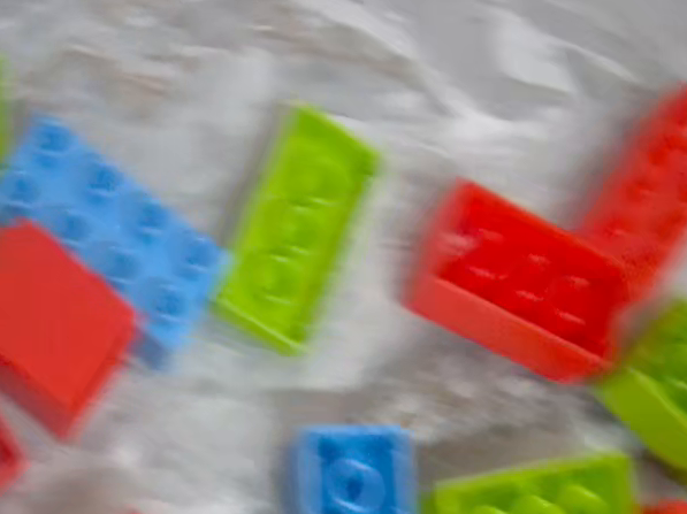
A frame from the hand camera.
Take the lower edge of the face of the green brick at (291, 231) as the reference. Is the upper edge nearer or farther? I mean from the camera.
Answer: farther
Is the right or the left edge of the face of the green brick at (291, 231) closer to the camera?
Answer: the left edge
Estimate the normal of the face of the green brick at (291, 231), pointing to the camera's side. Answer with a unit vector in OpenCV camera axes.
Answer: [0.41, -0.38, -0.83]
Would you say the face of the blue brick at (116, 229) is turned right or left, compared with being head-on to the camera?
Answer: right
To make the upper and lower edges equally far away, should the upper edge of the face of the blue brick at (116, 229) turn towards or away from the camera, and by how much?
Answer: turn it 26° towards the camera
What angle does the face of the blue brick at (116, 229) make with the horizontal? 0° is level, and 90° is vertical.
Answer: 2°
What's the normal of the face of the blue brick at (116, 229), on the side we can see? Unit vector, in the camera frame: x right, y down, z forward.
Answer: [0.38, -0.39, -0.84]
